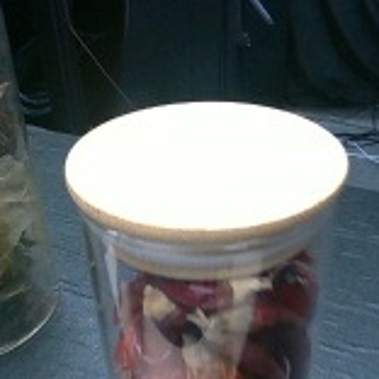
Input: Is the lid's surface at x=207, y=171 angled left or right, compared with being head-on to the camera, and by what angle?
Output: 2° left
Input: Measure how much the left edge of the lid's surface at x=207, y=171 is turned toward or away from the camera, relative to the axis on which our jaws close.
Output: 3° away
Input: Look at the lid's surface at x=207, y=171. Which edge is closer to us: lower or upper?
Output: lower
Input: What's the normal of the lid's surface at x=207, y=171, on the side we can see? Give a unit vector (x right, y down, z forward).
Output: [-0.03, -0.86, -0.51]
